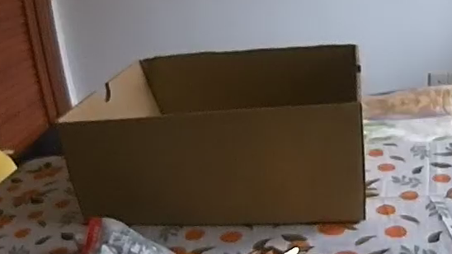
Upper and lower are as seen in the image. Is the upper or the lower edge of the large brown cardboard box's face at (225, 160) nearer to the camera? upper
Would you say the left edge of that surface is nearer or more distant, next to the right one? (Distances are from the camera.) more distant
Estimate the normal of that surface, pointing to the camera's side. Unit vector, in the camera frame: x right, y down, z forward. x=-0.20, y=0.41, z=-0.89
